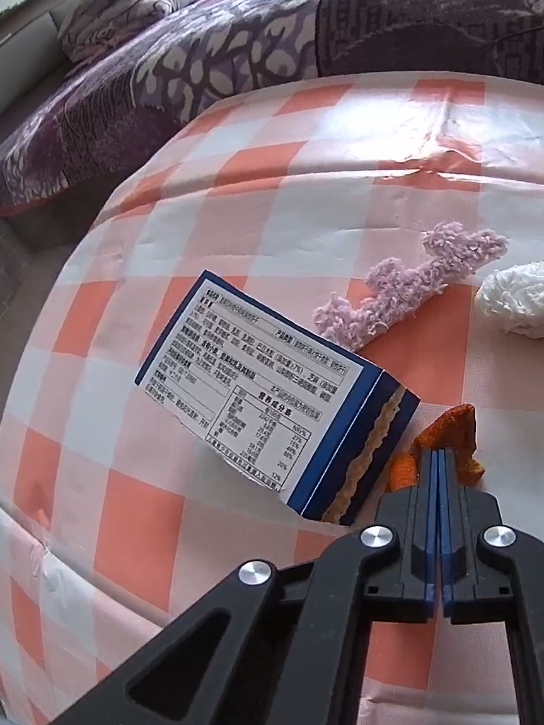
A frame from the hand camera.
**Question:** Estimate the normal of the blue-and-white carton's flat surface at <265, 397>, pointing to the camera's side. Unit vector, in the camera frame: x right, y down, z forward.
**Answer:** x=-0.34, y=-0.32, z=-0.89

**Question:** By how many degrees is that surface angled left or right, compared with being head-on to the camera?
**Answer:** 21° left.

